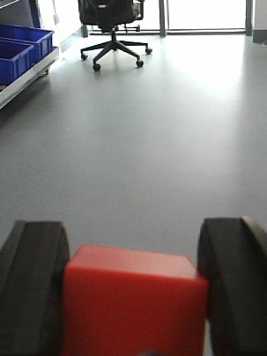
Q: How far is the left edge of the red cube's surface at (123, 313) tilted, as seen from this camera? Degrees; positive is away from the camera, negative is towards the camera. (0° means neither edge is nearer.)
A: 6
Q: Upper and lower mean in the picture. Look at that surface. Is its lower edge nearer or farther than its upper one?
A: farther
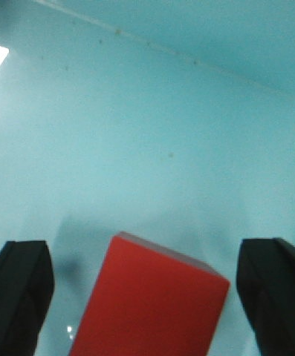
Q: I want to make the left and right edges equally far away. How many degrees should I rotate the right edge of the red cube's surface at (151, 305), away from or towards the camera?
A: turn it towards the camera by 1°
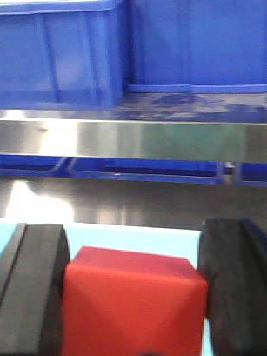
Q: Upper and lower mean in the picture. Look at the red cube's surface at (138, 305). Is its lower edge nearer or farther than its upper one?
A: farther
